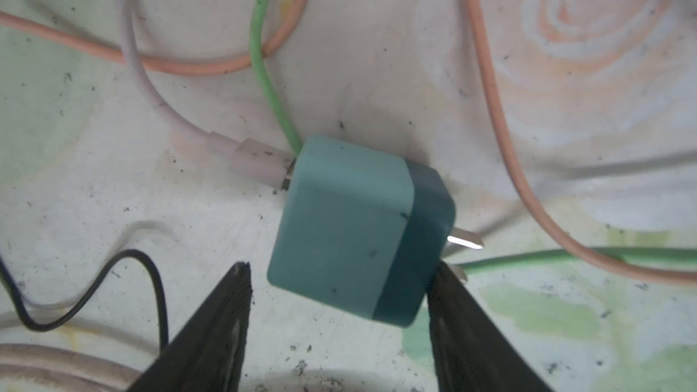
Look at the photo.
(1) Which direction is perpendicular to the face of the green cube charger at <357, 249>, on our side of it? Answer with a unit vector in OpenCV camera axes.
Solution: (-0.04, 0.45, -0.89)
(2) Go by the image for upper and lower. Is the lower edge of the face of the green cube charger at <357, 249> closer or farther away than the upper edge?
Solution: Farther away
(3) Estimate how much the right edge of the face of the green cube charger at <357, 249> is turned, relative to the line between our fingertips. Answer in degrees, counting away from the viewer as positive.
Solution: -5
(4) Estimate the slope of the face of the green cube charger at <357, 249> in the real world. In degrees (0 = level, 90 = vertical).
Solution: 5 deg
